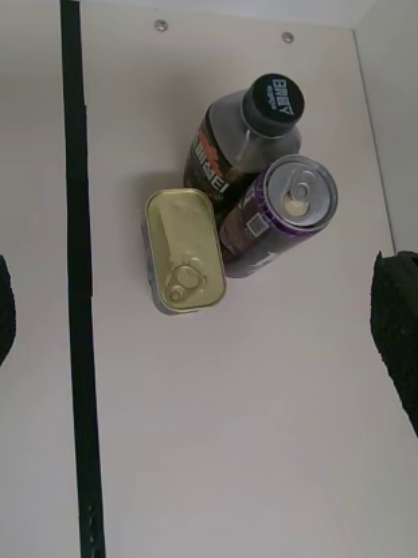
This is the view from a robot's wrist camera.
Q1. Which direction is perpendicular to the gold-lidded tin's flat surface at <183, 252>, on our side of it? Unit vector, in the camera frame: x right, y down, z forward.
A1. x=0.20, y=-0.17, z=-0.97

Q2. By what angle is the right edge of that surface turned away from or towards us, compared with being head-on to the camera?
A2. 9° away from us

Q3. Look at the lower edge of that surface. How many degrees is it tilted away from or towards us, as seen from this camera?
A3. 13° towards us

